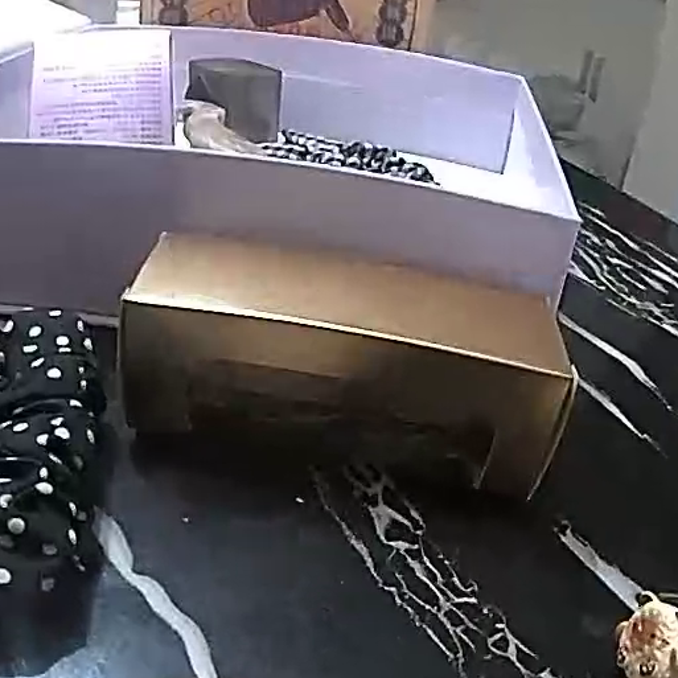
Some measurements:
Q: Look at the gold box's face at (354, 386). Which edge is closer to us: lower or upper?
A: the upper edge
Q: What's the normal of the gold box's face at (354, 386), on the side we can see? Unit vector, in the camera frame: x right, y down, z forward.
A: x=-0.07, y=0.49, z=-0.87
